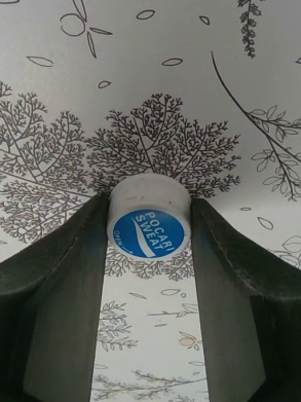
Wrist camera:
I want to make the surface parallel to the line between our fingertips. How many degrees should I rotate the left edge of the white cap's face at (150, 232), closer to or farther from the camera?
turn it 1° closer to the camera
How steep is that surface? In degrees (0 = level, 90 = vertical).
1°
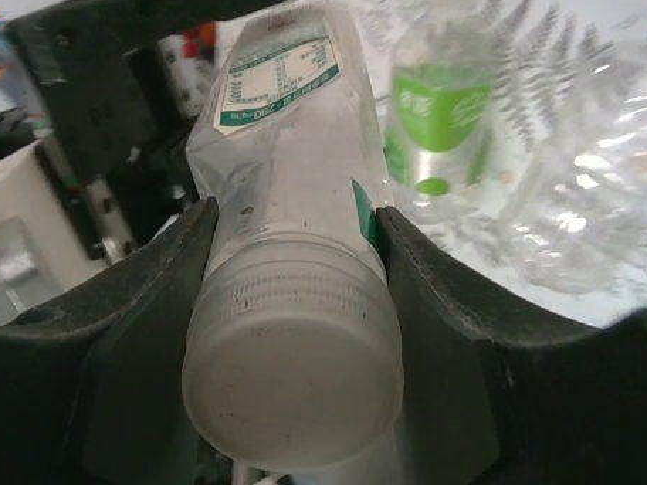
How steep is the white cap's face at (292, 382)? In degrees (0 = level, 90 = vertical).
58°
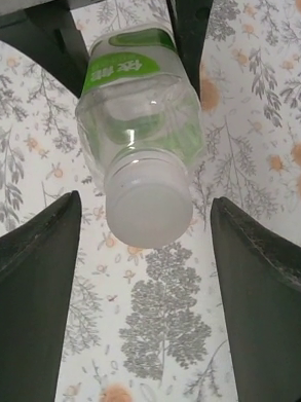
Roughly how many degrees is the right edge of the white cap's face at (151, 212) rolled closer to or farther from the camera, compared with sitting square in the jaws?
2° farther
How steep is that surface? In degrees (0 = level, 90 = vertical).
45°
